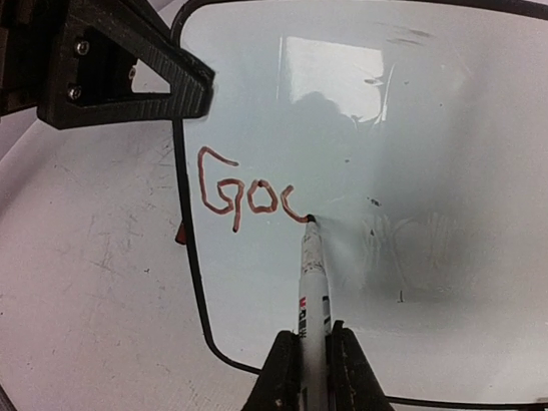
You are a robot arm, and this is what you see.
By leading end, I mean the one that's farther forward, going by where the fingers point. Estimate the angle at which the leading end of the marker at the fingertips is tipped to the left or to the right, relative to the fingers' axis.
0 degrees
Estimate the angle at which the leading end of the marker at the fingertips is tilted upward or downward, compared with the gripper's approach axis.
2 degrees down
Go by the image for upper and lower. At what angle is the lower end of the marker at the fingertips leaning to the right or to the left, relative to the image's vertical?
0 degrees
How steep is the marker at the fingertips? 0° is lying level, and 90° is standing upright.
26 degrees
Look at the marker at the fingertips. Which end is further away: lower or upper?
Upper
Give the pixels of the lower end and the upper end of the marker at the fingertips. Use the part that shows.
x=314, y=410 and x=313, y=221
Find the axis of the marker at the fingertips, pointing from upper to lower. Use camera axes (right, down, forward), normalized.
x=-0.10, y=0.50, z=-0.86
